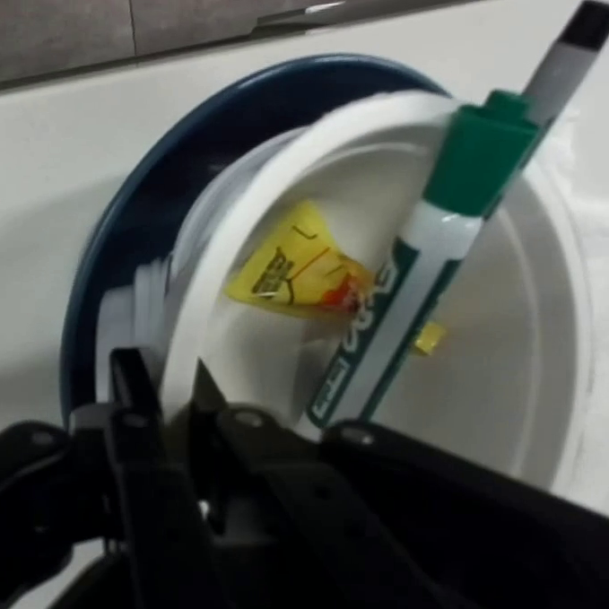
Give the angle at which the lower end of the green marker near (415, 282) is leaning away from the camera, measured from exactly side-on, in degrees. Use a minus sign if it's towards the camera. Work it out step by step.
Ends: lower (326, 444); upper (517, 95)
Axis, upper to lower (right, down, forward): x=-0.33, y=0.81, z=0.48
Result: 25
